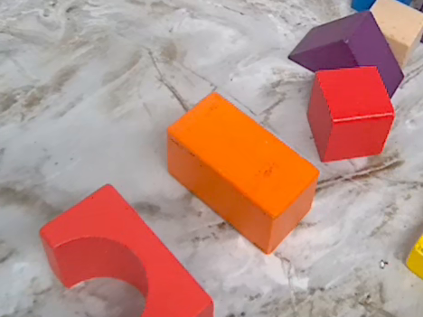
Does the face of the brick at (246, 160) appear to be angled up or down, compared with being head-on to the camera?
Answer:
Up
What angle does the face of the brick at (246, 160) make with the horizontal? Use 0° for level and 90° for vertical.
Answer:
5°
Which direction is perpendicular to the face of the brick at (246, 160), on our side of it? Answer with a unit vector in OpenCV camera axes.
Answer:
(-0.03, -0.53, -0.85)
